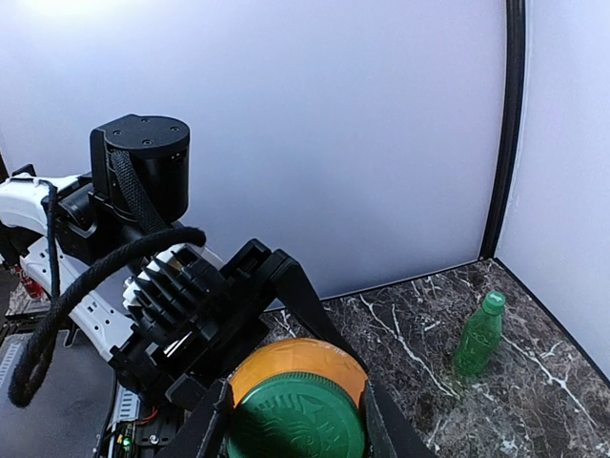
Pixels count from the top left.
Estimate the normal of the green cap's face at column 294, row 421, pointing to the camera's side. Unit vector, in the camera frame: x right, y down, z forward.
[-0.06, -0.18, -0.98]
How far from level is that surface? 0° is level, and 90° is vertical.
48 degrees.
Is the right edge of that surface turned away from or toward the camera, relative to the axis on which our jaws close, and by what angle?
5 degrees toward the camera.
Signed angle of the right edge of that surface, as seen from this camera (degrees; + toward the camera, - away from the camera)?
6
